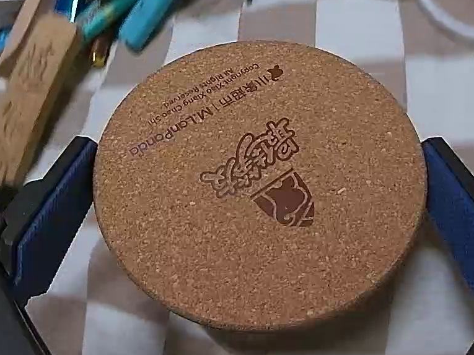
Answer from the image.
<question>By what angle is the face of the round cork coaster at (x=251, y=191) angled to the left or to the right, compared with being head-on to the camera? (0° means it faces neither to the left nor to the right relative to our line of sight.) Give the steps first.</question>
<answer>Normal (right, down, forward): [-0.11, -0.41, -0.91]
Result: to the left by 5°</answer>
